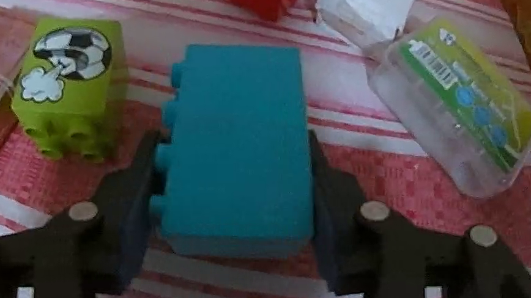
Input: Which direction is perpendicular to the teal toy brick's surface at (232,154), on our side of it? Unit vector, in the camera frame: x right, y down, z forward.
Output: [0.11, -0.42, -0.90]
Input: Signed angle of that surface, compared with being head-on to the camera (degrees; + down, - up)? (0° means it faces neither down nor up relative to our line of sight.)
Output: -24
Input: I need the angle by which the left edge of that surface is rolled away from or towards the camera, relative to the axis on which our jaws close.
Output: Towards the camera by 1 deg.
